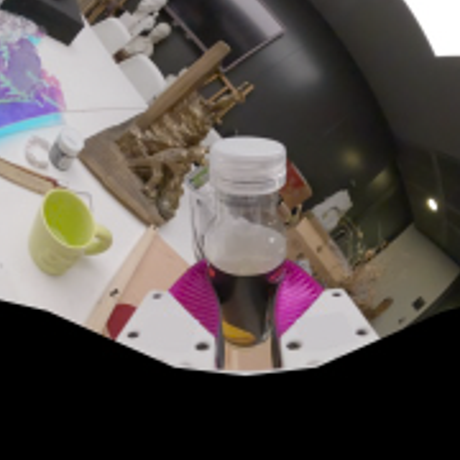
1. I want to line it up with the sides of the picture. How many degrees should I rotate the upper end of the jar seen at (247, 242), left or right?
0 degrees
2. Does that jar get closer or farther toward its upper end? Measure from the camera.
closer
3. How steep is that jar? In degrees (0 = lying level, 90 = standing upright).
38 degrees
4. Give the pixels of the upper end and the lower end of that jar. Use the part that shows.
(247, 136) and (247, 346)
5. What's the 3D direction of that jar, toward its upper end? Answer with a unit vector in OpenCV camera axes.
x=-0.03, y=-0.87, z=-0.48
